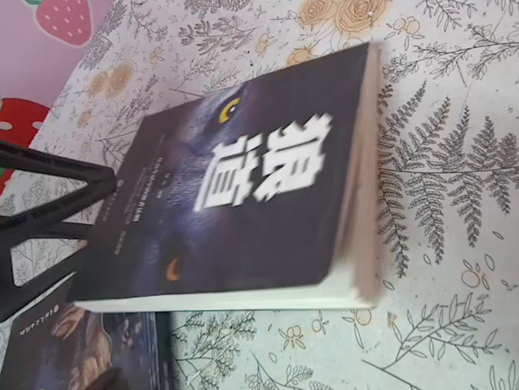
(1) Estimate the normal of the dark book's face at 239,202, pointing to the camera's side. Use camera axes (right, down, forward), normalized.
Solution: (-0.62, -0.46, -0.63)
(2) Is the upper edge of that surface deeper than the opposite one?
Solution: yes
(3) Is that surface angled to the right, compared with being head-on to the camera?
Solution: no
